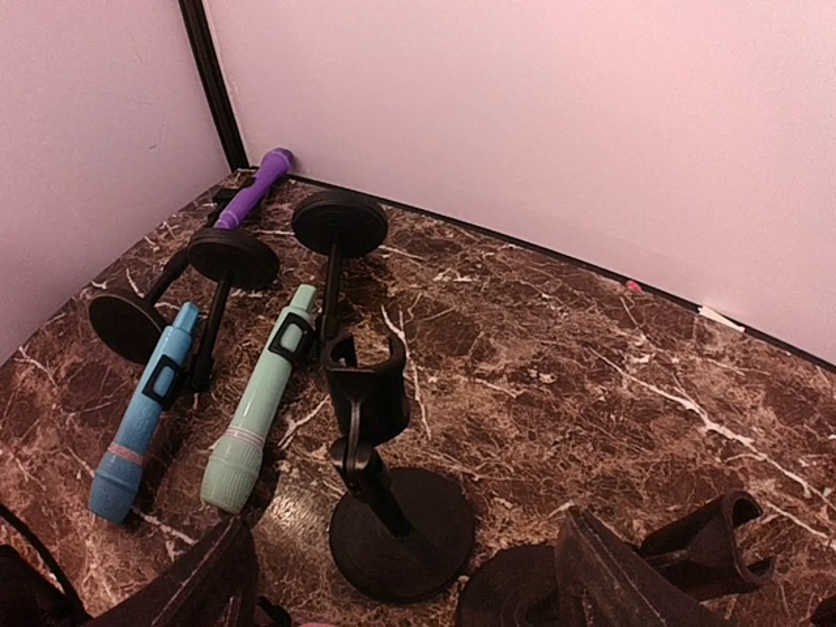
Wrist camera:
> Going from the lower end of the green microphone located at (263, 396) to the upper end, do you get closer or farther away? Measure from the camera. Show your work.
Ends: upper (313, 286); lower (217, 507)
Axis, lower to upper (right, down, forward): (0.23, -0.78, 0.58)
Result: farther away
